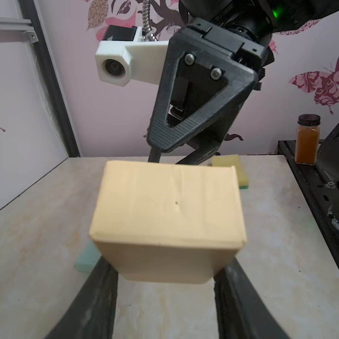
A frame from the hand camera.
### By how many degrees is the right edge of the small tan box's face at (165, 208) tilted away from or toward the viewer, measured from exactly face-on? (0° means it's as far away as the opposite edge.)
0 deg

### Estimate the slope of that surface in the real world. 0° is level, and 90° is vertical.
32 deg

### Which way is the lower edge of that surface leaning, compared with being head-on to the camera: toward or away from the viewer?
toward the viewer

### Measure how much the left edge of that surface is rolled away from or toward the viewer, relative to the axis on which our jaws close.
away from the viewer by 1 deg

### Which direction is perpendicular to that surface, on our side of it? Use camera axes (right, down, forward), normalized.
x=0.01, y=-0.50, z=-0.87

